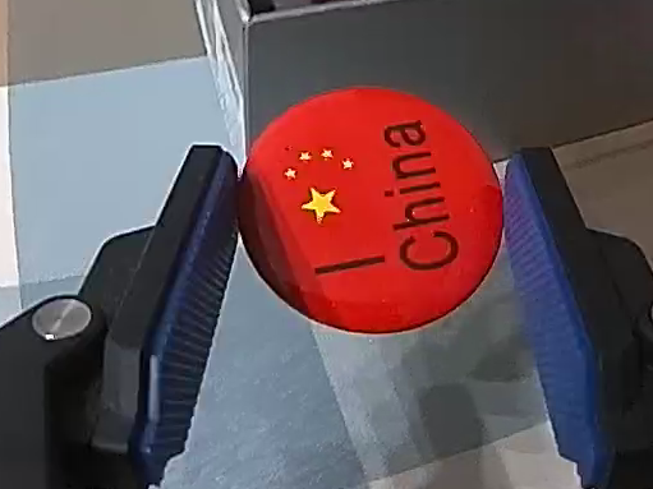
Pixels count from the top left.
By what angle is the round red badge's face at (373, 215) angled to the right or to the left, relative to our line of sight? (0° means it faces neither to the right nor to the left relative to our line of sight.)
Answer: To the right by 5°.
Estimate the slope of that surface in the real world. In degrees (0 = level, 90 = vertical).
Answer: 12°.
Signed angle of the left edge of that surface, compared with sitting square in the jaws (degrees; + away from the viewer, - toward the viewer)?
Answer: -4
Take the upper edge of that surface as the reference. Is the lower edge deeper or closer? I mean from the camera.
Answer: Closer.
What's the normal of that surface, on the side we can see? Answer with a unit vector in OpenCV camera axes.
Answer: [0.03, -0.30, -0.95]
